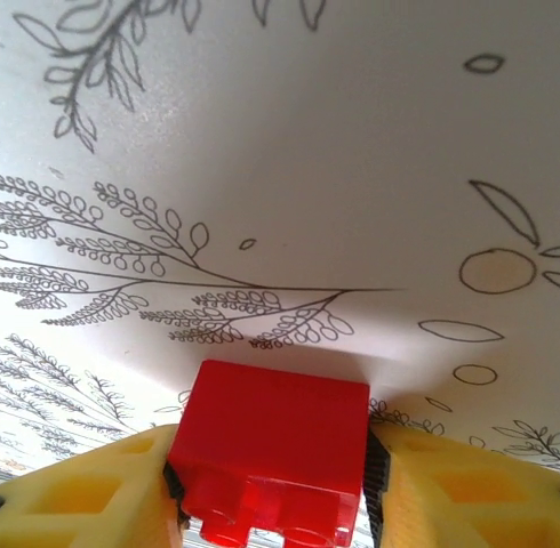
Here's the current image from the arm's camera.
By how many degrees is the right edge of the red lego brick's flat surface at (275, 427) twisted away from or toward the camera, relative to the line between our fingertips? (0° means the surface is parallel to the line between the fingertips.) Toward by 5 deg
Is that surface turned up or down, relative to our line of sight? Up
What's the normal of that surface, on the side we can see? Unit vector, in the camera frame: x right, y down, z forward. [-0.08, -0.59, -0.80]
